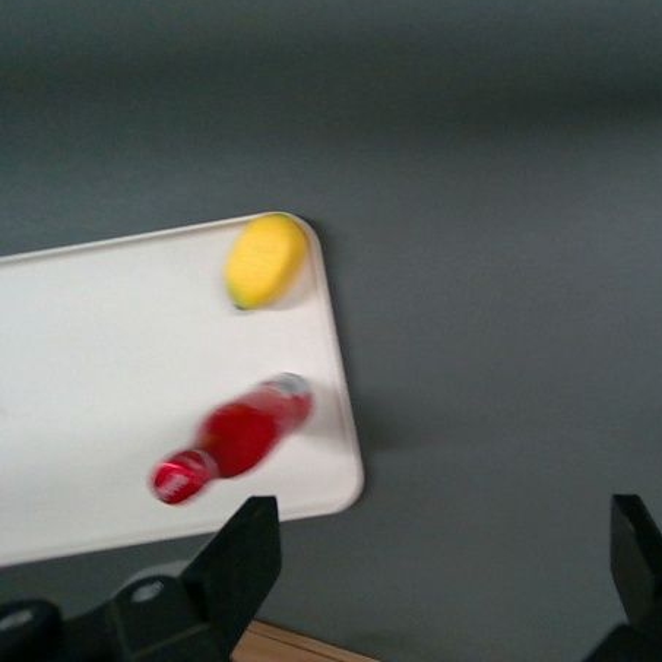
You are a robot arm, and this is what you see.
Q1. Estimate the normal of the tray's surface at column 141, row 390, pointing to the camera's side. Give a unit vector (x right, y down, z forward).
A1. (-0.24, 0.10, -0.97)

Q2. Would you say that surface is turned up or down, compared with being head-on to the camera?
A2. down

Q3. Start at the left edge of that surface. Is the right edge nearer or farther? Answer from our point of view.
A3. nearer

